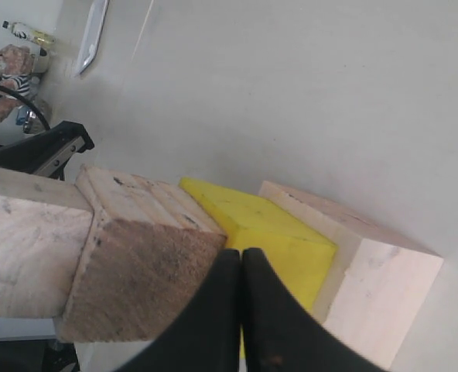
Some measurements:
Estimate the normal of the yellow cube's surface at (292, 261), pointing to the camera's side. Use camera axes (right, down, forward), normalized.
[0.47, 0.28, -0.83]
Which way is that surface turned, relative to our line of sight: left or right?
right
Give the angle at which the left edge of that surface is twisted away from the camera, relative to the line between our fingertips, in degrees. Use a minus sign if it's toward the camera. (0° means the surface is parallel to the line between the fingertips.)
-29
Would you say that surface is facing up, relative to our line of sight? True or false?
false
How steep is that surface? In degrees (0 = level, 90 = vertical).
87°
